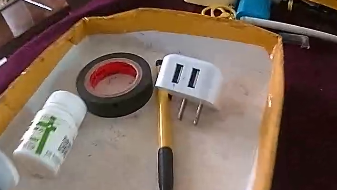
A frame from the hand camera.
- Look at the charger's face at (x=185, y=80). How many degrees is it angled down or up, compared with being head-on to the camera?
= 18 degrees up.
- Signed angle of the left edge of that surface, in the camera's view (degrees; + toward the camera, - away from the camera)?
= -14
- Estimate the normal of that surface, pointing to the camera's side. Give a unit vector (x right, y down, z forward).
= [-0.29, -0.25, -0.93]
